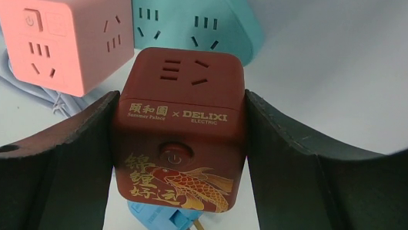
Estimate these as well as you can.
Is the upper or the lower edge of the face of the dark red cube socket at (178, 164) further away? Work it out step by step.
Normal (right, down, forward): (-0.08, 0.66, -0.75)
Result: The lower edge.

